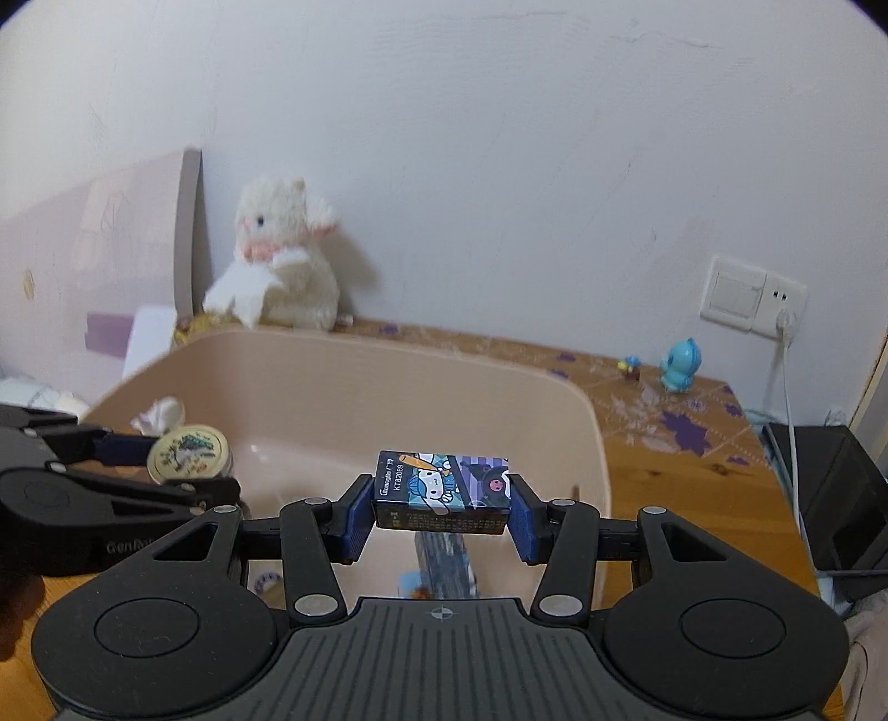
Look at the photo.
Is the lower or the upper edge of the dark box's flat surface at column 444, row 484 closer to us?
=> the lower edge
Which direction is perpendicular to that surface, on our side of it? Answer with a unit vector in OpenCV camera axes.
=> (0.02, -0.84, -0.54)
